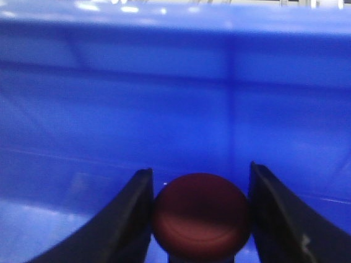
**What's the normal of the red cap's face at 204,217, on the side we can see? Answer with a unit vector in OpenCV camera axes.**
[-0.01, -0.70, -0.72]

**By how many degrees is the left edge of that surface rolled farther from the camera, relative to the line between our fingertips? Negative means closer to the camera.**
-4

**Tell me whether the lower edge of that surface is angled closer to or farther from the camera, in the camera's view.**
closer to the camera

